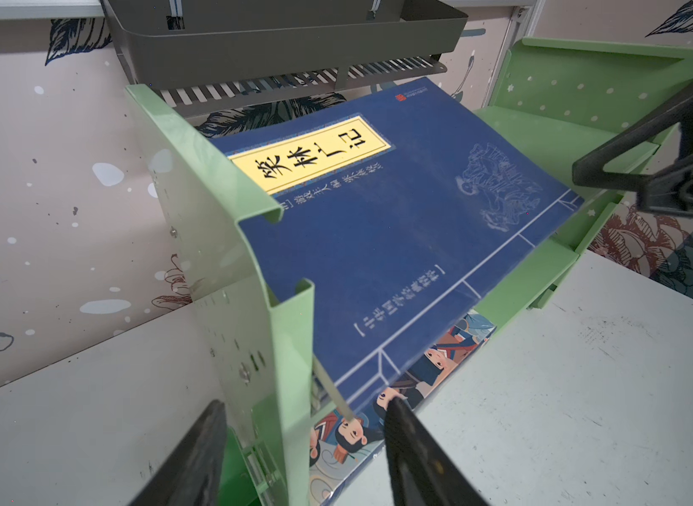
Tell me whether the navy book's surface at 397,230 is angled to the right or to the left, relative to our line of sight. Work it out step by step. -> Normal (right, down, forward): (0.23, -0.55, -0.80)
Result: right
